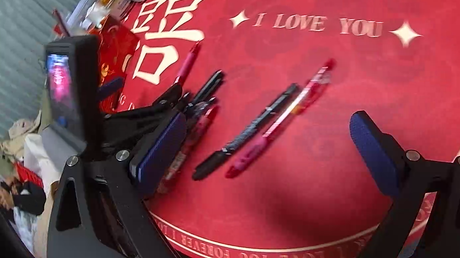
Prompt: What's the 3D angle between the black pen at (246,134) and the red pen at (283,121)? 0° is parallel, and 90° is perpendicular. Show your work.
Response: Ends: left (193,179); right (297,85)
Axis, right to left (right, down, forward): x=-0.69, y=0.65, z=0.31
Other ends: upper (336,61); lower (226,177)
Other axis, lower to upper: x=0.66, y=-0.70, z=-0.26
Result: 4°

